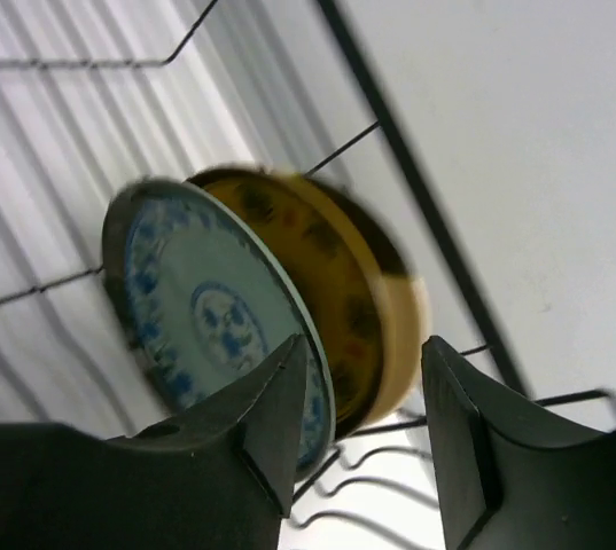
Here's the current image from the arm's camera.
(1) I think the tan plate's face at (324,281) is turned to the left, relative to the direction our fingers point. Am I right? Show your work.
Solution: Normal (right, down, forward): (-0.48, 0.22, -0.85)
Fingers: (0.08, -0.75, 0.66)
Result: yes
